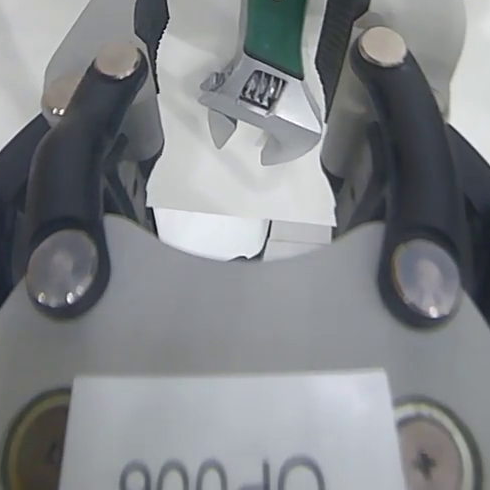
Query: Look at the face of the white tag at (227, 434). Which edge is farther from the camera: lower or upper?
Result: upper
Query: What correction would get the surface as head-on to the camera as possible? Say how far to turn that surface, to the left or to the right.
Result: turn it right by 1 degree
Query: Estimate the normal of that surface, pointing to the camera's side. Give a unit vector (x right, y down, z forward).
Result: x=0.00, y=-0.44, z=-0.90
